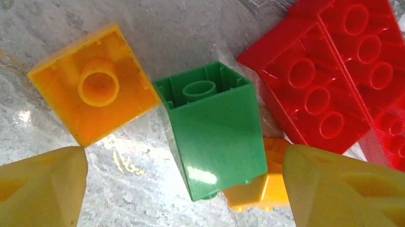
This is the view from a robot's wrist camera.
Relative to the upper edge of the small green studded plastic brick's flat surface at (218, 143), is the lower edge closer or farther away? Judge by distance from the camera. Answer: Farther away
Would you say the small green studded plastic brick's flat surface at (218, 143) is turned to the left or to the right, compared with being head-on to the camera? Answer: Right
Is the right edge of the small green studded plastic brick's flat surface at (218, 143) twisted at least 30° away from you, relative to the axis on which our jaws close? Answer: No
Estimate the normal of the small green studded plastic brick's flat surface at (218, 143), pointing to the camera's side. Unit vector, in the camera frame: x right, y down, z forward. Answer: [0.31, 0.39, -0.87]
